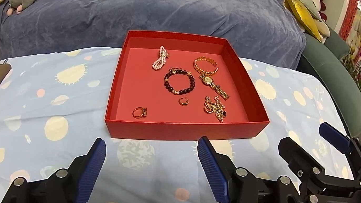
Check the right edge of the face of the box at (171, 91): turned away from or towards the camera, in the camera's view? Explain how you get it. Normal (right, down, forward): x=0.17, y=-0.62, z=-0.77
Result: away from the camera
